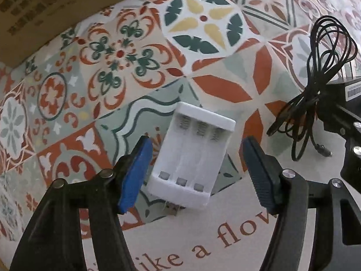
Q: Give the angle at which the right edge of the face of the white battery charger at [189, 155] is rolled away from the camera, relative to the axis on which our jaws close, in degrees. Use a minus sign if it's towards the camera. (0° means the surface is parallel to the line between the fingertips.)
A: 1
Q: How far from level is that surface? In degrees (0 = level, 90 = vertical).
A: 1 degree
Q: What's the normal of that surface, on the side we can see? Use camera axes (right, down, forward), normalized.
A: [-0.06, -0.06, -1.00]
